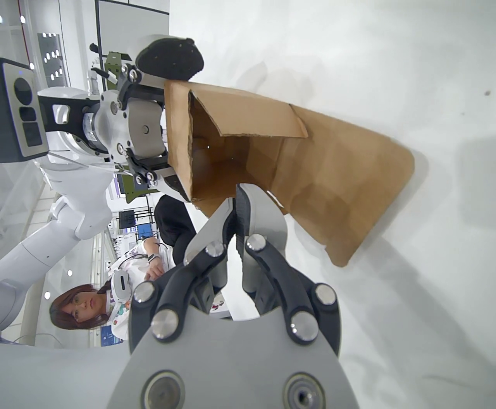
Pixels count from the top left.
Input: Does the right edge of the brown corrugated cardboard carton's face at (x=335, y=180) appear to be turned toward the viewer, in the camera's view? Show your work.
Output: Normal (right, down, forward): (-0.83, 0.18, -0.52)
Result: Yes.
